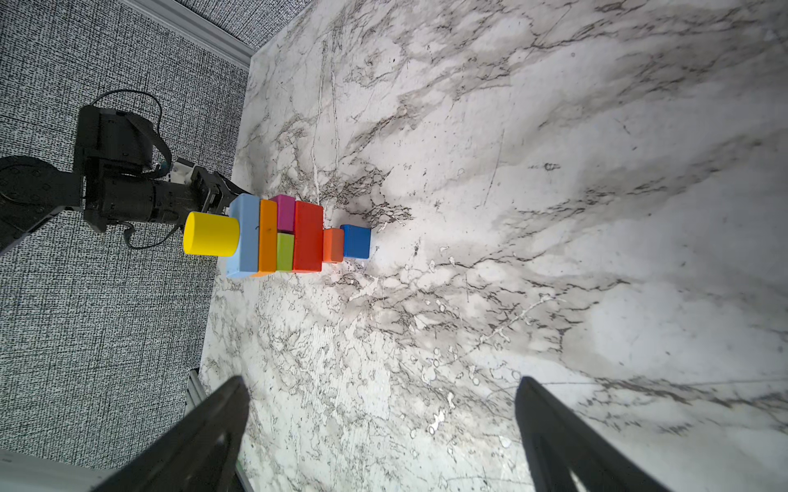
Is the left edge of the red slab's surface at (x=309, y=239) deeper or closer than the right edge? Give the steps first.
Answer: Normal (right, down, forward): x=0.74, y=-0.11, z=-0.66
Result: closer
